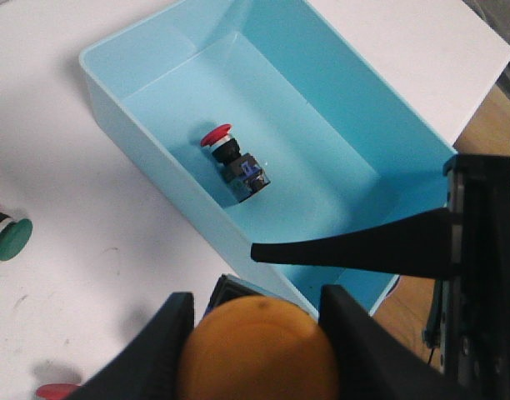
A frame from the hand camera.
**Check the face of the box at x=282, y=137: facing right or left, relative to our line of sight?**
Right.

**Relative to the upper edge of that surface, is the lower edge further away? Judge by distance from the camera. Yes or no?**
No.

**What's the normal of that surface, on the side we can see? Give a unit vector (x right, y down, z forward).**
x=0.29, y=-0.25, z=-0.93

